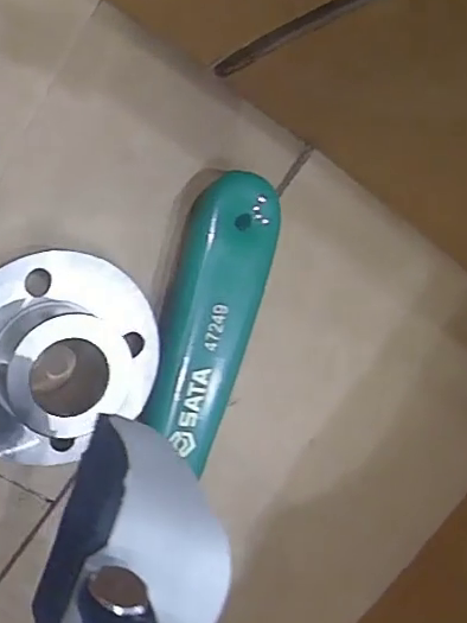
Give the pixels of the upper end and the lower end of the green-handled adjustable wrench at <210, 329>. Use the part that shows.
<249, 171> and <172, 469>
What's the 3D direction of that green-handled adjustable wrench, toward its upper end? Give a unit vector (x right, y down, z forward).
[0.21, -0.98, -0.02]
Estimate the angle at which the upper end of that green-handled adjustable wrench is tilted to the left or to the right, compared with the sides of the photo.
right by 15°
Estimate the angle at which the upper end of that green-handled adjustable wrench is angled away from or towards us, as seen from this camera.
towards by 3°
